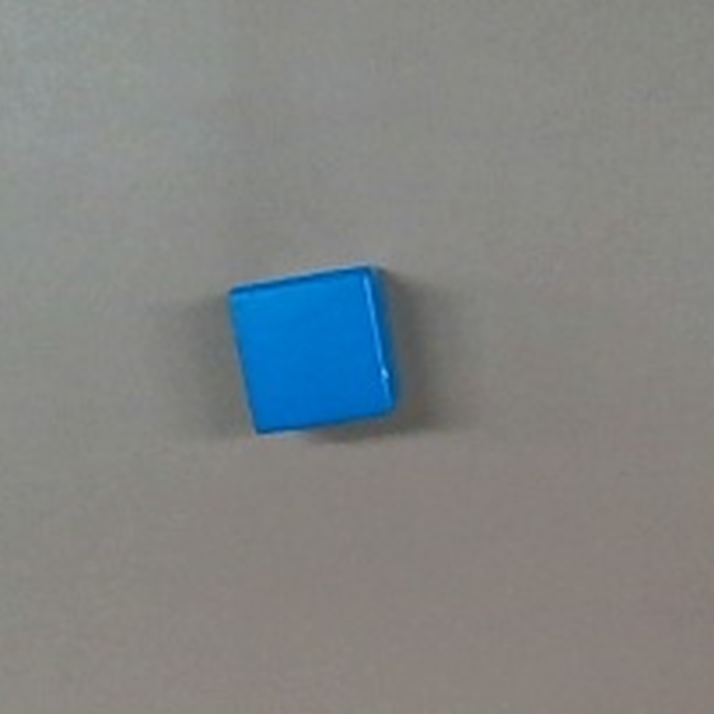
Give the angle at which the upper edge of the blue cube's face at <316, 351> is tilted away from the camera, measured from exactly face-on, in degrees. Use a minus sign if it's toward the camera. -6
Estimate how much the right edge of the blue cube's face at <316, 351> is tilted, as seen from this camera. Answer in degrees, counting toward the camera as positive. 7
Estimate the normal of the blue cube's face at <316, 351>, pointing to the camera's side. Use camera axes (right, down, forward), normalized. x=-0.10, y=0.11, z=-0.99
